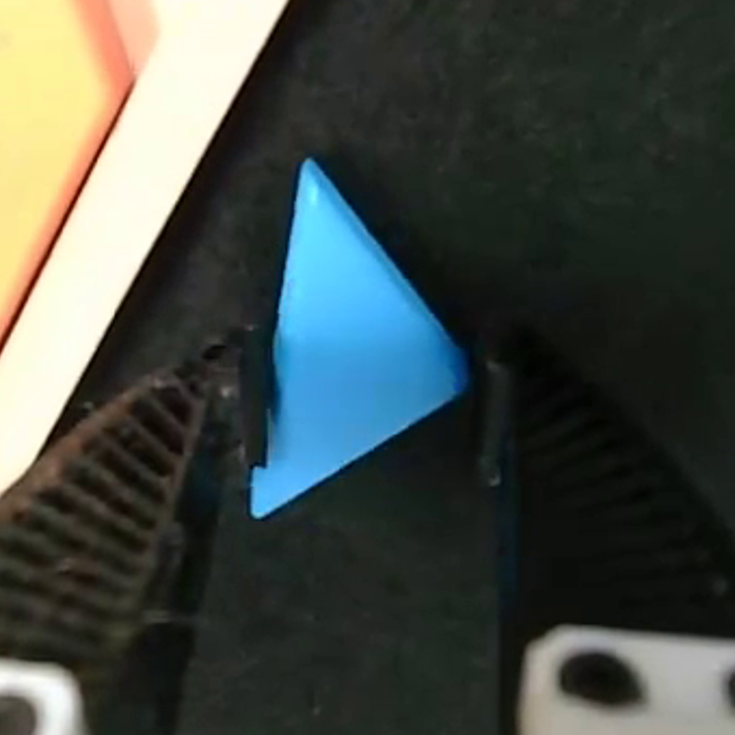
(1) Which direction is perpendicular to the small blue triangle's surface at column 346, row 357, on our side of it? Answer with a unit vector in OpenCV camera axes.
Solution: x=0.00, y=0.42, z=-0.91
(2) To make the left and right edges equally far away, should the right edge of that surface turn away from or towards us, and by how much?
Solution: turn it away from us by 1°
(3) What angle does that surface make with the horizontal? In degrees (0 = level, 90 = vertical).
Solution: 7°
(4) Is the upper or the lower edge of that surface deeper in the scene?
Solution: the lower edge
